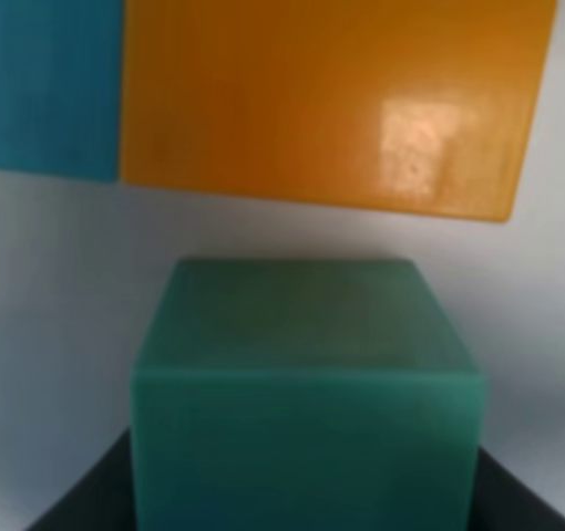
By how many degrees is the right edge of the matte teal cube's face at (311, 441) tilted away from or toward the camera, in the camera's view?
away by 6 degrees

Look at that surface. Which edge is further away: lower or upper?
lower

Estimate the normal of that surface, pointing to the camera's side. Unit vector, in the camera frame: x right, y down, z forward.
[0.04, 0.35, -0.94]

